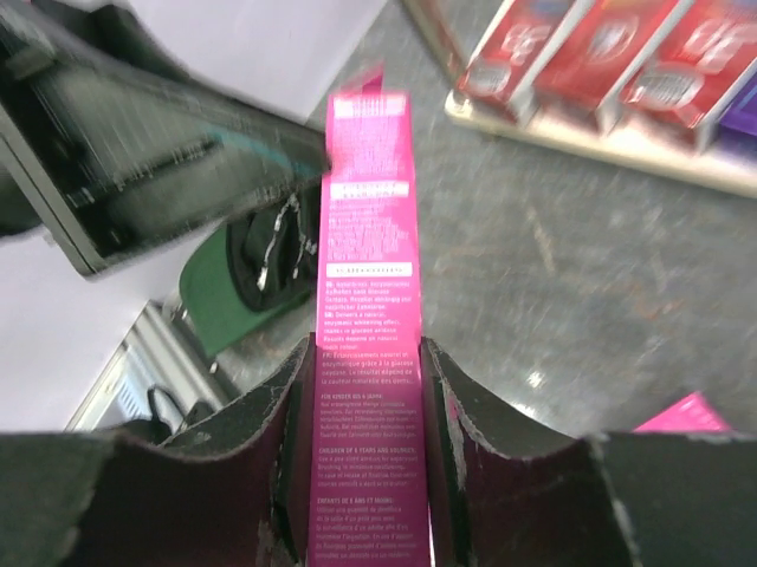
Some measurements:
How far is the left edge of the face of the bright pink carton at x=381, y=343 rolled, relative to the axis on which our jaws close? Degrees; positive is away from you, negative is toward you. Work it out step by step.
Normal (right, down, forward): (-0.04, -0.41, -0.91)
Line between the fingertips: (1.00, -0.01, 0.01)
Result: 2
